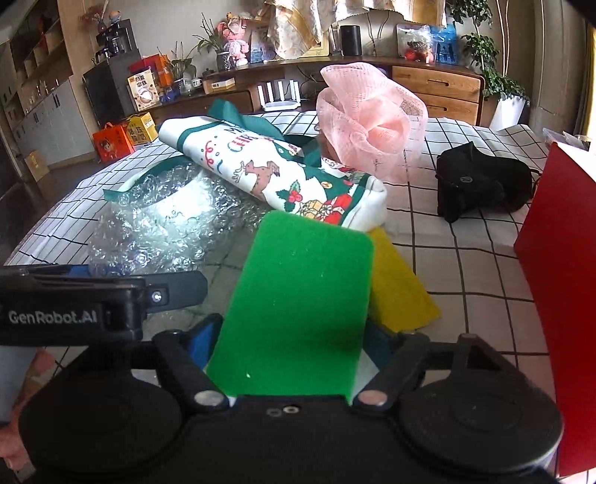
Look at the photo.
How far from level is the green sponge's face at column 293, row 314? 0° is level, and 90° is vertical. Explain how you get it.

Normal (right, down, forward): x=0.07, y=-0.53, z=-0.85
Up: x=-0.12, y=-0.73, z=-0.68
Result: 18°.

